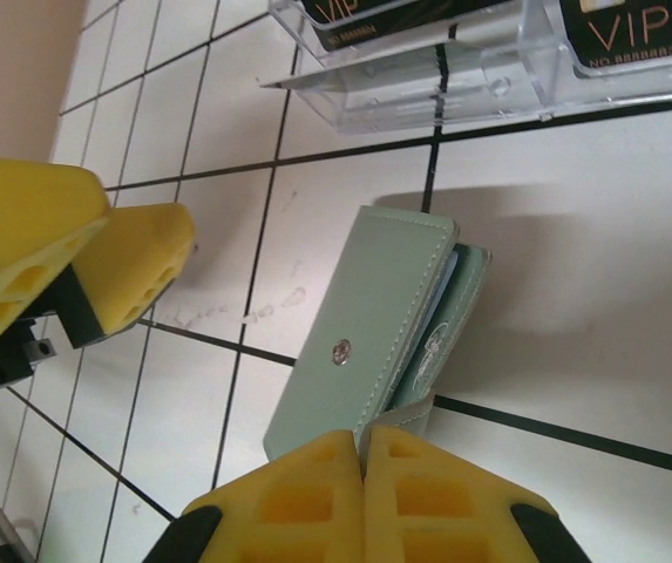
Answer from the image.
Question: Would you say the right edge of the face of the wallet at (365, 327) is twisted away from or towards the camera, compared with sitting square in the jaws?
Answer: towards

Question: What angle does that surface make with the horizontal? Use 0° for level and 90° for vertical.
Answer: 15 degrees

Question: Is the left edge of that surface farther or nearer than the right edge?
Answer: farther

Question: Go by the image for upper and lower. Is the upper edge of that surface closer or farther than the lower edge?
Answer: farther

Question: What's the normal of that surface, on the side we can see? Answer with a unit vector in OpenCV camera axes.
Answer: (-0.77, -0.33, -0.55)

